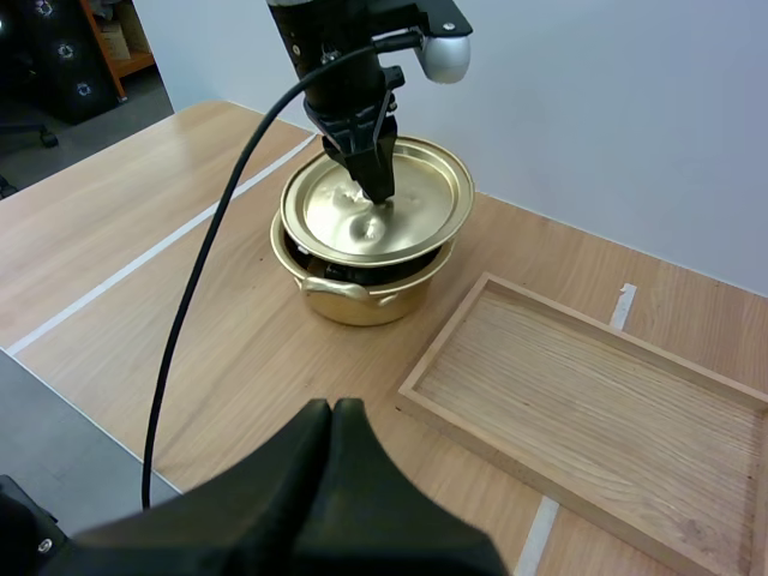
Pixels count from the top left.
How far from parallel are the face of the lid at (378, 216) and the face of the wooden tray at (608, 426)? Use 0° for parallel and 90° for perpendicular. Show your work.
Normal (right, down, forward): [-0.02, -0.65, -0.76]
Other normal: [0.01, -0.68, -0.74]
Result: 3°
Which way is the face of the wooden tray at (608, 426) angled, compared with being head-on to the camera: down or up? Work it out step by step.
Normal (right, down, forward): [0.01, -0.68, -0.74]
Result: Up
